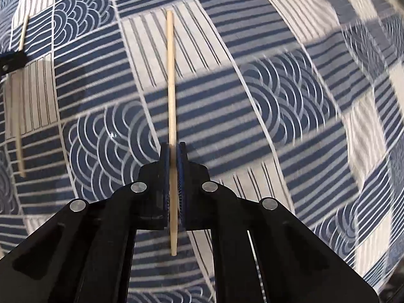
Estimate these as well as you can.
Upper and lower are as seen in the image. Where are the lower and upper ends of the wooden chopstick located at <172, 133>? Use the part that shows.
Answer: <174, 255> and <169, 10>
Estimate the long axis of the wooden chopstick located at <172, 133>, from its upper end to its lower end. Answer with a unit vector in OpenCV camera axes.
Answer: (0.05, 1.00, -0.07)
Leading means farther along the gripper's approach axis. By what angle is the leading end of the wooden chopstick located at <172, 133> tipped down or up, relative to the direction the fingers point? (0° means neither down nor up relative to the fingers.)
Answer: 56 degrees up.
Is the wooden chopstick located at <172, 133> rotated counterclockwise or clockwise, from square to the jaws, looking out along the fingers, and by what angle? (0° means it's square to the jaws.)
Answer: 1 degree counterclockwise.
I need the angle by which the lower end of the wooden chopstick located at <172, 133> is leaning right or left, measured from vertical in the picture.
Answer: 1 degree right.
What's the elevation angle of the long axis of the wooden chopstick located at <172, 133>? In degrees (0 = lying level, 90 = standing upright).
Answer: 3 degrees.
